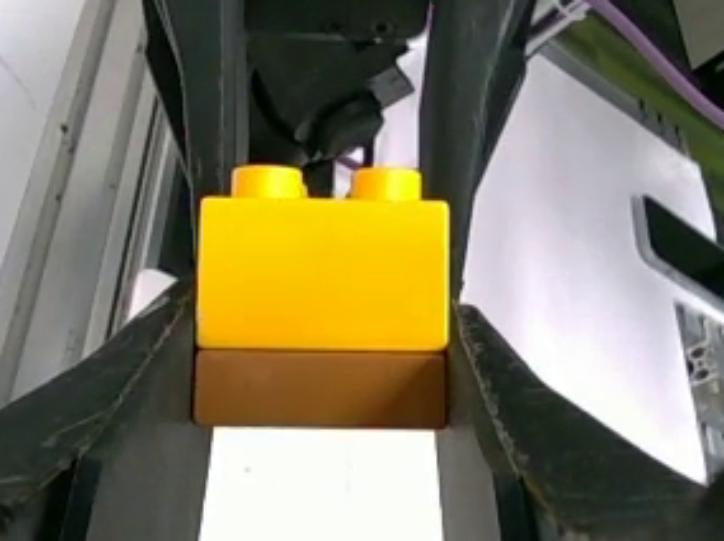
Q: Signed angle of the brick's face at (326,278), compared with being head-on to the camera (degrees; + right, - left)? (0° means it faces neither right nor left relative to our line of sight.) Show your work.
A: Normal (right, down, forward): x=0.03, y=-0.17, z=-0.99
Result: 0
